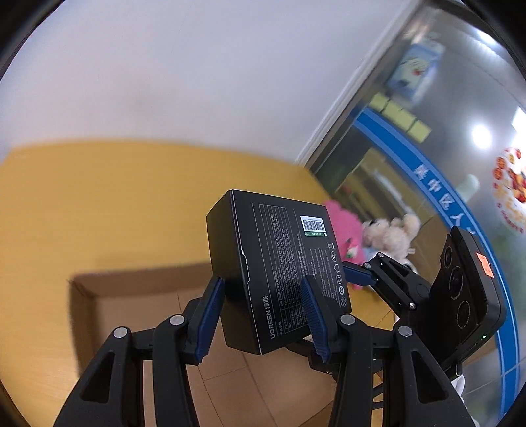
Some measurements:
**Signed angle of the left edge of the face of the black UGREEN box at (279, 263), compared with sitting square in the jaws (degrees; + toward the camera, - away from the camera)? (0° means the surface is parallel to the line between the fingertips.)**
33

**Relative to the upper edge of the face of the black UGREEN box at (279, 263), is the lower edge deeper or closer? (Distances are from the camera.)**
closer

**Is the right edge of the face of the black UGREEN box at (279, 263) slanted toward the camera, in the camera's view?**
no

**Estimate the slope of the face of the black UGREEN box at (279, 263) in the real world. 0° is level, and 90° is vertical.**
18°

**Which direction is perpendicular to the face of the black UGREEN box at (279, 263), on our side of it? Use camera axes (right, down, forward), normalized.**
[0.57, -0.39, -0.73]

